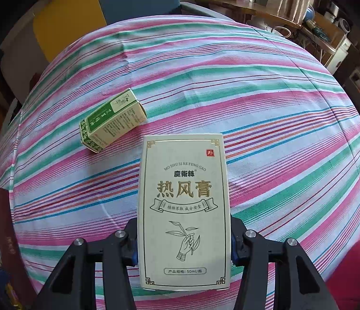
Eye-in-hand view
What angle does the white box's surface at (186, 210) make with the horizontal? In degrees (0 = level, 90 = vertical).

5°

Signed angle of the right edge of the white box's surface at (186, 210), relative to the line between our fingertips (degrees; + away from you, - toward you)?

-2

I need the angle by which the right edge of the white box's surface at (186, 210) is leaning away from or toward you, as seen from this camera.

2° toward me

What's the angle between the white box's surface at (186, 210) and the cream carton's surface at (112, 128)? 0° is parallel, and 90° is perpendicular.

88°

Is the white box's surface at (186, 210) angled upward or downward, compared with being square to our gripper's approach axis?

Upward

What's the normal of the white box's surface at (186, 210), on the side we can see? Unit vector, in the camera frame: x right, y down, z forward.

(-0.07, -0.41, -0.91)

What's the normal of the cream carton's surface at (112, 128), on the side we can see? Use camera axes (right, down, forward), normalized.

(0.51, 0.75, -0.43)

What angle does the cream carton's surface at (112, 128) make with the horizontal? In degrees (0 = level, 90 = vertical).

83°

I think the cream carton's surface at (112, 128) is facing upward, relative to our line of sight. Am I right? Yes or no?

No

